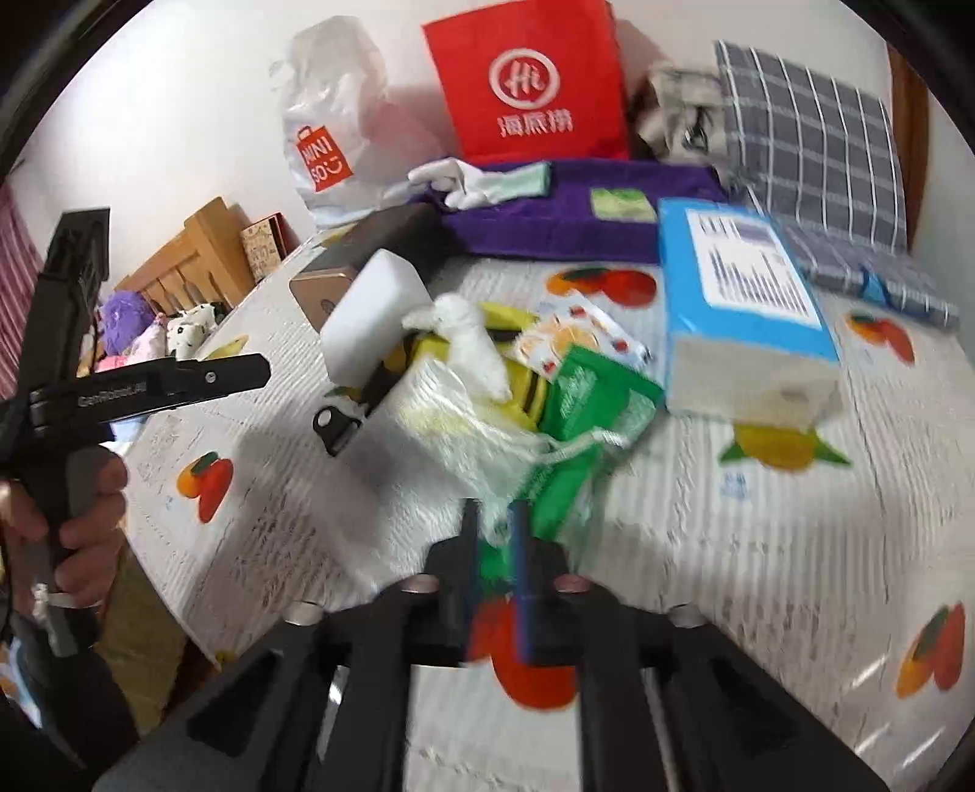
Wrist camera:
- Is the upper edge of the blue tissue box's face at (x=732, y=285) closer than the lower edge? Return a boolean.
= False
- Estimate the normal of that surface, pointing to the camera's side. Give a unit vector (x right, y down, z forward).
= [-0.24, -0.63, -0.74]
